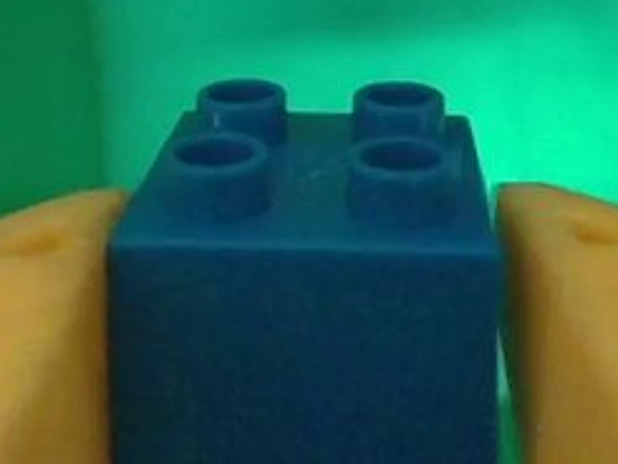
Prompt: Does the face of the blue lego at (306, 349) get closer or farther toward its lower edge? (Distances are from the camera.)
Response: farther

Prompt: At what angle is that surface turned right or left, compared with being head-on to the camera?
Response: left by 4 degrees

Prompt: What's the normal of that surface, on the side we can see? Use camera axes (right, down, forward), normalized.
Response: (-0.06, 0.43, -0.90)

